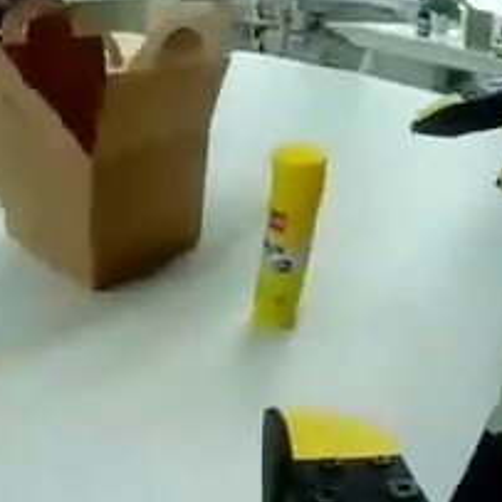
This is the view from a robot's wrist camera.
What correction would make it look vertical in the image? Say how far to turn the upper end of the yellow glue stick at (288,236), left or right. turn it left by 10 degrees
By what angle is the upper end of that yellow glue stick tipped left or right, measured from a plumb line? 0 degrees
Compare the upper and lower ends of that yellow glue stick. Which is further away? the lower end
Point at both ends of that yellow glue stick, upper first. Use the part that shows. (302,143) and (270,327)
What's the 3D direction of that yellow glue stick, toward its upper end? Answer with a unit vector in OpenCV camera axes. x=0.13, y=-0.88, z=-0.45
